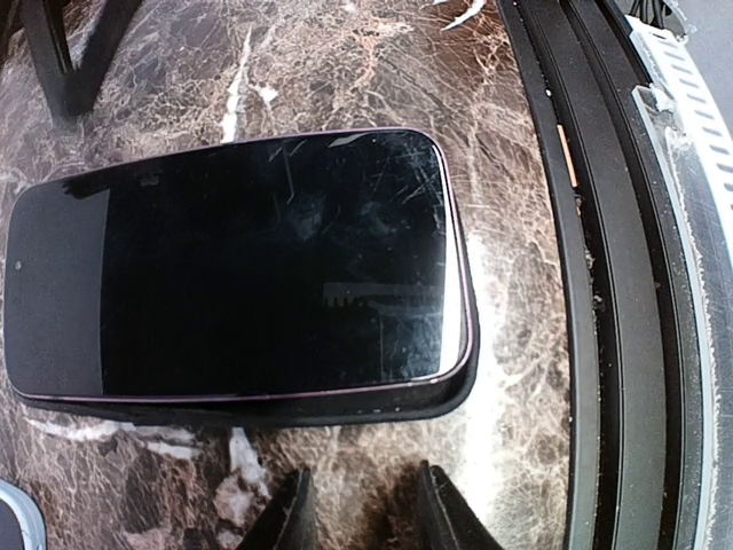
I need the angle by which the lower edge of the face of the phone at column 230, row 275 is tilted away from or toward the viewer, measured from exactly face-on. toward the viewer by 16°
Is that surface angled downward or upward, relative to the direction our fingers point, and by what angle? upward by 39°
